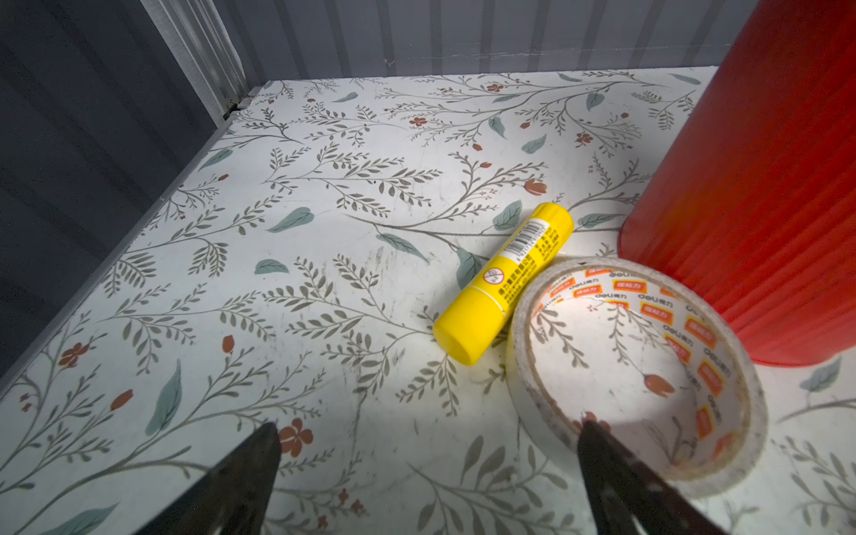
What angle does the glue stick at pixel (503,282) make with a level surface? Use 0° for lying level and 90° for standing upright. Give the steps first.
Ends: lower (447,352); upper (563,207)
Axis, upper to lower (right, down, forward): [-0.66, 0.63, -0.40]
Up: [-0.07, -0.60, -0.79]
Result: 1 degree
